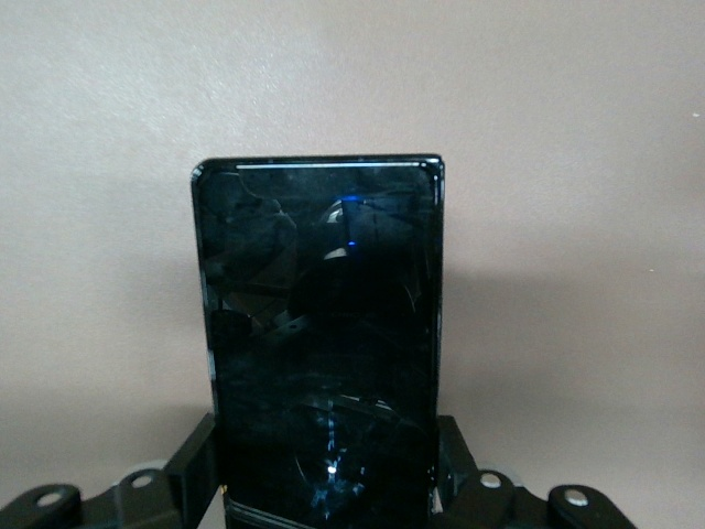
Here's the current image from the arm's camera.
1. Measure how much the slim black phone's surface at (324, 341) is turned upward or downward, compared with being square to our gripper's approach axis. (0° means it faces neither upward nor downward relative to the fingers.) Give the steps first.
Normal (right, down, forward): x=-0.07, y=0.21, z=-0.98
Fingers: x=0.01, y=-0.08, z=1.00
Result: 7 deg downward
